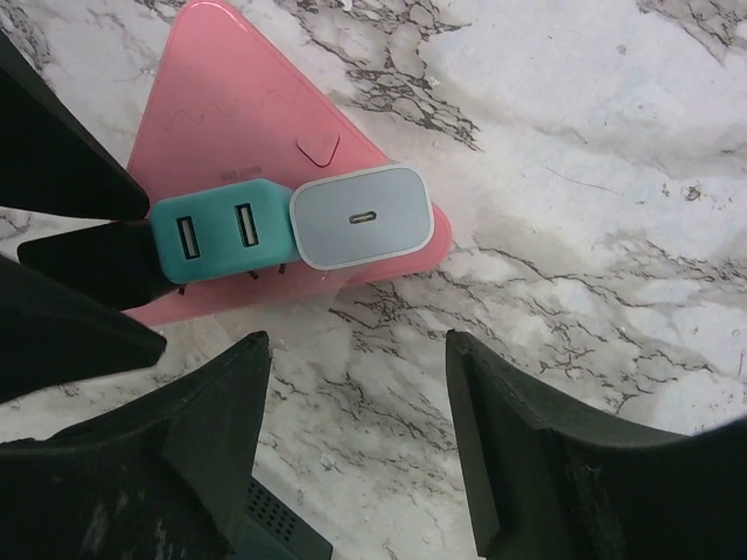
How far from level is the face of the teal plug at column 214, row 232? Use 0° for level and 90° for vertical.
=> 6°
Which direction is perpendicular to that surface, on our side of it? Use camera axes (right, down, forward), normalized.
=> (0.00, 0.12, -0.99)
